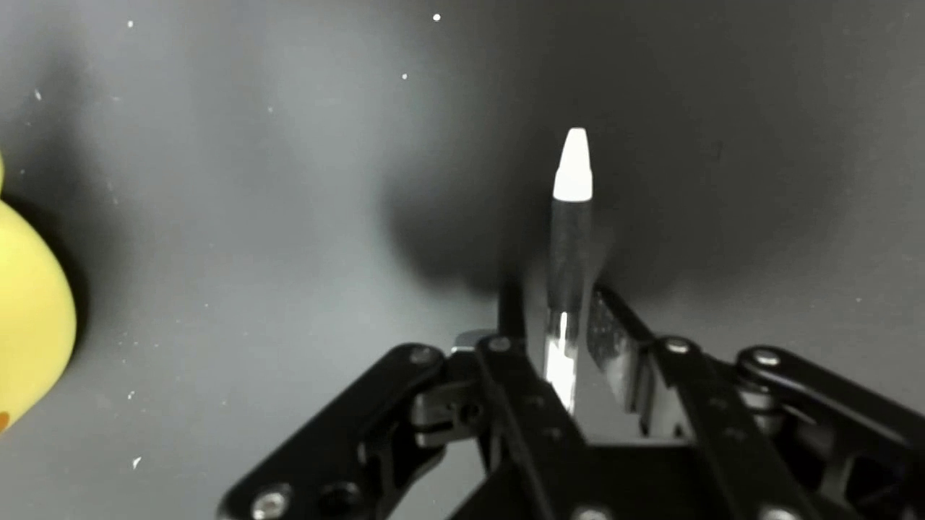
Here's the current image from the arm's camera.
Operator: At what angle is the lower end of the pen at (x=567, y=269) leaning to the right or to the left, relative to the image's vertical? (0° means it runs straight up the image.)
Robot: 4 degrees to the left
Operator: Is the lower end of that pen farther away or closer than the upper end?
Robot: farther away
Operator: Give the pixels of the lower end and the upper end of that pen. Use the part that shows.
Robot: (x=556, y=410) and (x=578, y=128)
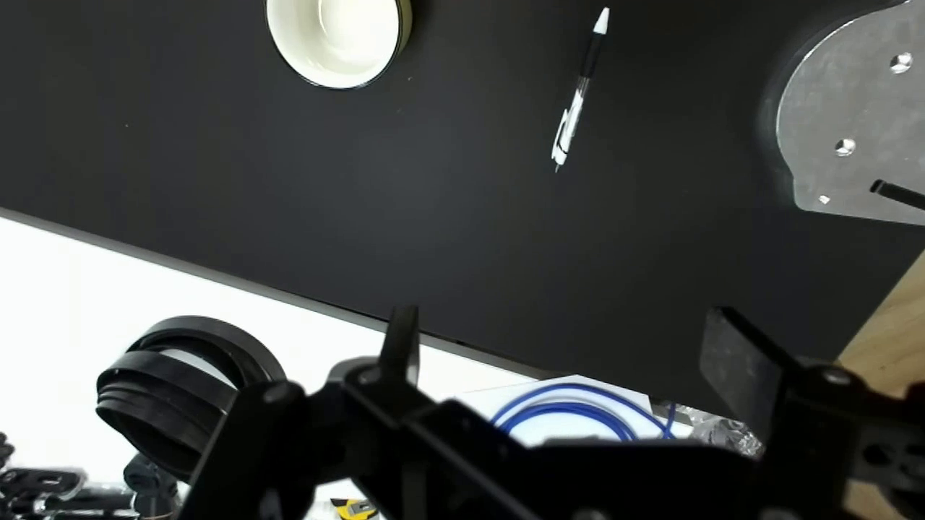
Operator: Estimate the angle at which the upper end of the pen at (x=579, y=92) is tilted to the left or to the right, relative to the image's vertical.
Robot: 18 degrees to the right
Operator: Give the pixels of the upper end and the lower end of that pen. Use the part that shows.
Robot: (x=607, y=7) and (x=554, y=169)
